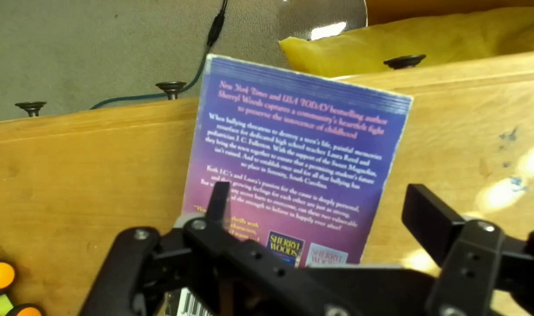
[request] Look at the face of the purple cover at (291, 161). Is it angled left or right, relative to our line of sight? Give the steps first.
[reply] Normal (right, down, forward): (-0.21, 0.17, -0.96)
Result: Left
